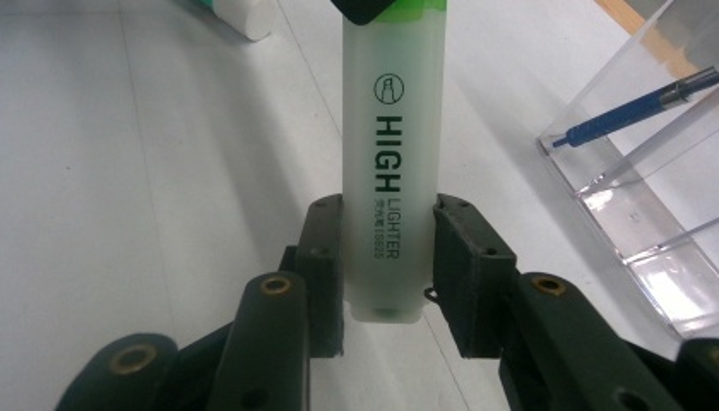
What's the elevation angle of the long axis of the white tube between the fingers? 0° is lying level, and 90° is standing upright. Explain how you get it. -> Ends: lower column 386, row 321; upper column 395, row 0
Axis, upper to lower (right, down, forward): x=-0.02, y=0.99, z=0.16
Up: x=0.22, y=-0.50, z=-0.84
Result: 39°.
